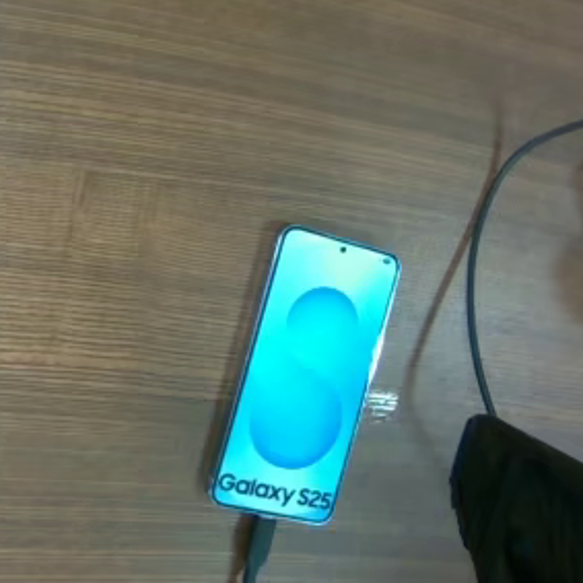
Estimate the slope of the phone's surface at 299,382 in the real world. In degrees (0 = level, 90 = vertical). 2°.
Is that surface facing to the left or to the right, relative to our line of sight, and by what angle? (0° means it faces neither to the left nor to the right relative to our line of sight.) To the right by 26°.
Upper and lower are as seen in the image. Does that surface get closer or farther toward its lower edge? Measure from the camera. Farther.
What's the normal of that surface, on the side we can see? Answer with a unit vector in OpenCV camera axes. [0.41, 0.14, -0.90]
